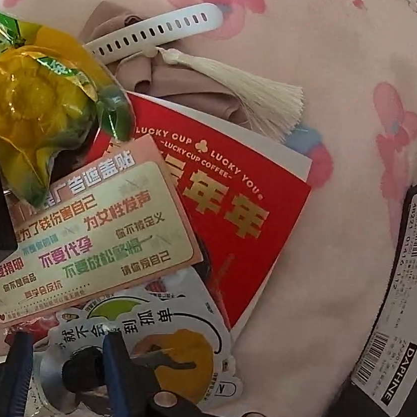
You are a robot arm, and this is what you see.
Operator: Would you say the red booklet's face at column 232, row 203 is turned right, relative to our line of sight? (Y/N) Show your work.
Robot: Normal (right, down, forward): x=0.09, y=-0.13, z=-0.99
Result: Y
